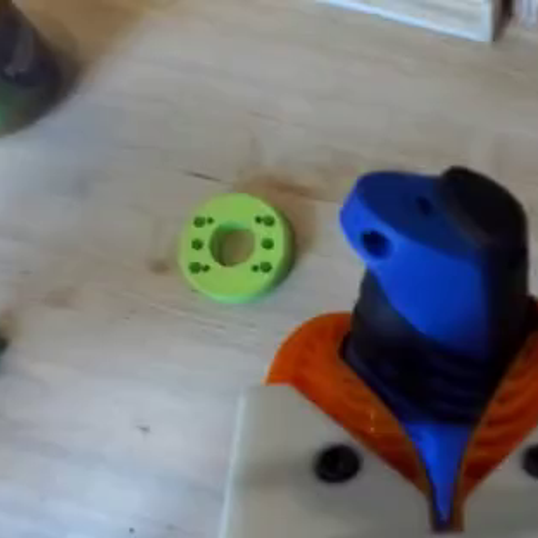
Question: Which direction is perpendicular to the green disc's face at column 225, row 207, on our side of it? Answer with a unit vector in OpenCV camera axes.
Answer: (-0.31, -0.26, -0.92)

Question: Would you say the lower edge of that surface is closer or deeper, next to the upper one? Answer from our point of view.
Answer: Closer.

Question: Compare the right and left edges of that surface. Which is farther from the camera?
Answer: The left edge.

